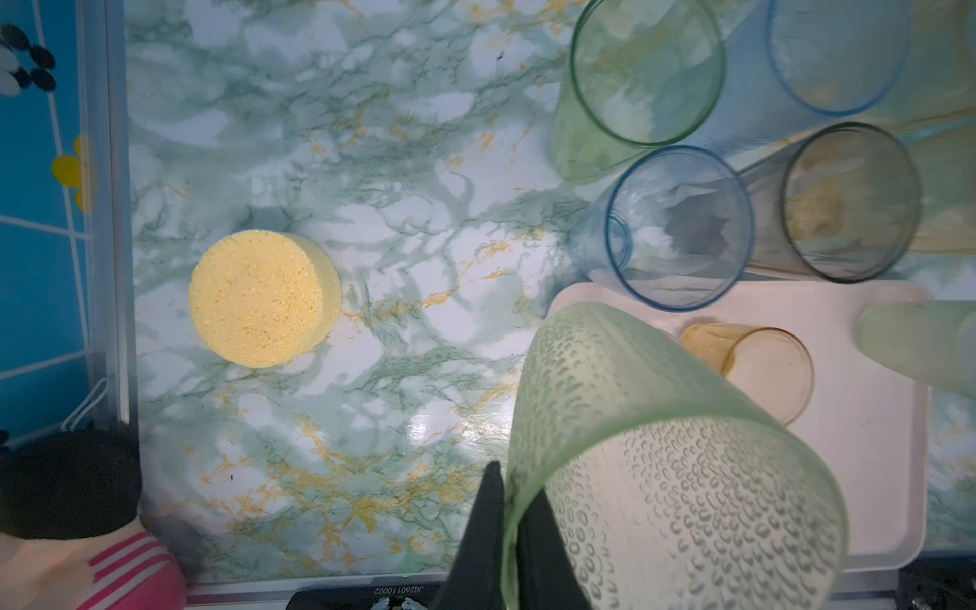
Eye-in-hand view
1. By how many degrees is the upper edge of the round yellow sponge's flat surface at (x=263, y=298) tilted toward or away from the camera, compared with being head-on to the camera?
5 degrees toward the camera
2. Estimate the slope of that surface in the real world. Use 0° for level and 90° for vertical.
1 degree
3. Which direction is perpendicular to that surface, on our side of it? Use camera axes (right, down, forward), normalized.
x=0.02, y=0.10, z=-0.99
